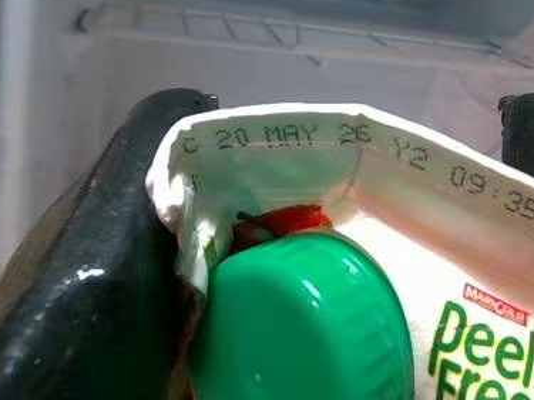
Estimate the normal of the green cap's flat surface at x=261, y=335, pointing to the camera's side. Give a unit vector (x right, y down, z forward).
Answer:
(-0.52, 0.12, -0.84)
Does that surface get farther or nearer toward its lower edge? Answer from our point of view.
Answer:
farther
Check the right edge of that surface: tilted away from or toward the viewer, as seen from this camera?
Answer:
toward
